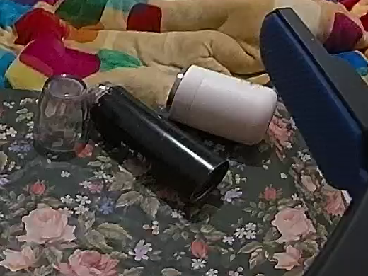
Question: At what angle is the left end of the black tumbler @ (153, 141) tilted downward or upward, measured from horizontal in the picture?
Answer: up by 37°

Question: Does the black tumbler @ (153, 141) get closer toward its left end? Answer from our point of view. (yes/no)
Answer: no

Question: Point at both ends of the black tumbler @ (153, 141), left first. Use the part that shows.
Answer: (92, 92) and (216, 186)

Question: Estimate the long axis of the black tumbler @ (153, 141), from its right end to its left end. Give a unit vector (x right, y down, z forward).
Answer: [-0.73, -0.55, 0.41]

